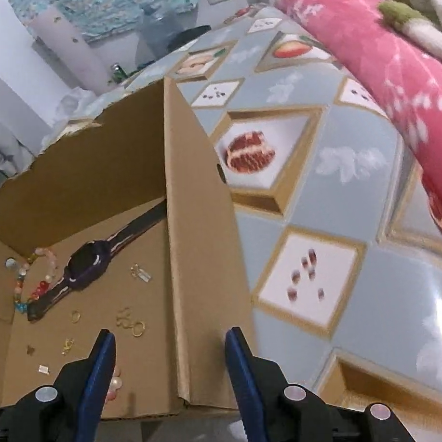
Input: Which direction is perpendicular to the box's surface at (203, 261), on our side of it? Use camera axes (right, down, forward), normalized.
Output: [0.92, -0.33, -0.23]
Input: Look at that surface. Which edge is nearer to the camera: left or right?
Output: Left.
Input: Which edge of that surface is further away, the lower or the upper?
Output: Upper.
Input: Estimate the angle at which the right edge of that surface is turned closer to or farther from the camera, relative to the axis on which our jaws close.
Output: Farther by 59 degrees.
